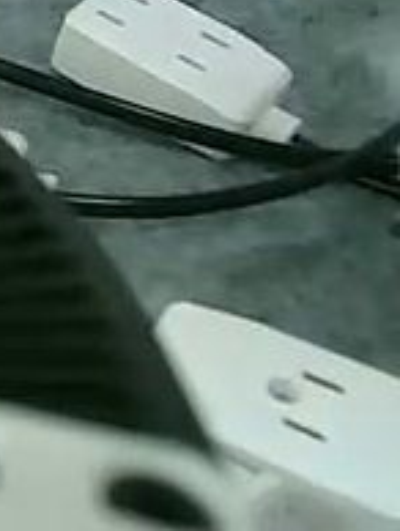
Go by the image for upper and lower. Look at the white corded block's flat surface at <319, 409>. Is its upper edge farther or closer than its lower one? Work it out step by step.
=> Normal (right, down, forward): [0.07, -0.67, -0.74]
Result: Farther
